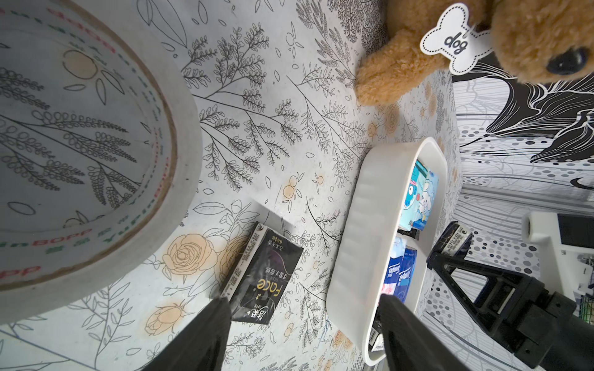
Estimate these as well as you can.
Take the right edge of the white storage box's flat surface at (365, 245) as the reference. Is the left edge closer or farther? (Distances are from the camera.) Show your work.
Normal (right, down, forward): x=-0.80, y=-0.27, z=-0.54
Result: Farther.

